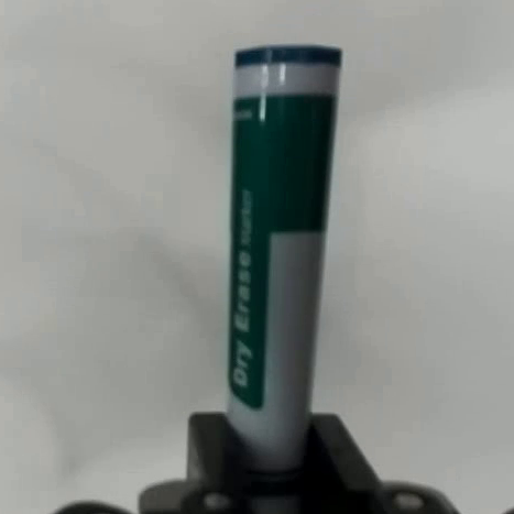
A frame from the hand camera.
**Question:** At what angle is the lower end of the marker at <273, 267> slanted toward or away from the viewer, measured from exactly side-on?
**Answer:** 14° away

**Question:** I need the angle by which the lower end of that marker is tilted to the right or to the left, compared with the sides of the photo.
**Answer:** 3° left

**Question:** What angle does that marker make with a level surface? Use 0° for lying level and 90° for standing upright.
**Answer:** 0°

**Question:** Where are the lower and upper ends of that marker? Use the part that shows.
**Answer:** <262, 473> and <285, 46>

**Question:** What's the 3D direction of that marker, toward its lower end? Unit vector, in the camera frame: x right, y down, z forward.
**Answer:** (-0.03, 0.98, 0.21)

